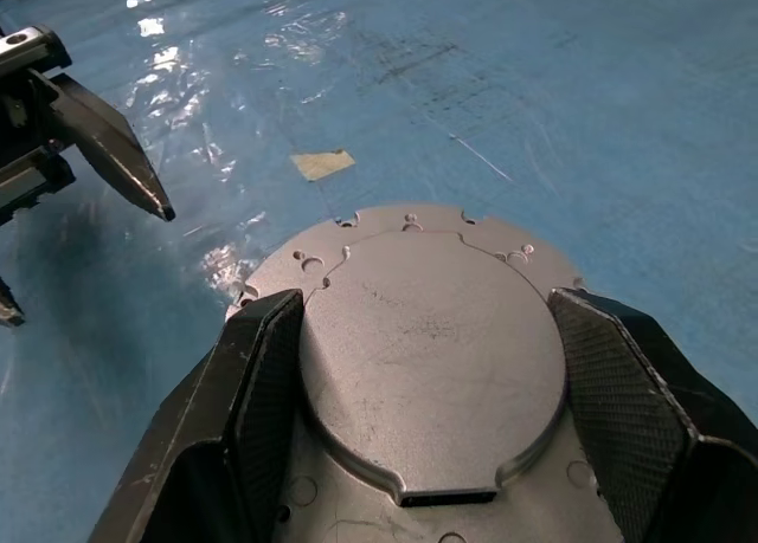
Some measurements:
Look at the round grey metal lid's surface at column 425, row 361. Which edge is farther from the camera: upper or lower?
Upper.
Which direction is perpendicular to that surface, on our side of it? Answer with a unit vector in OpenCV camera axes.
x=0.01, y=-0.67, z=-0.74
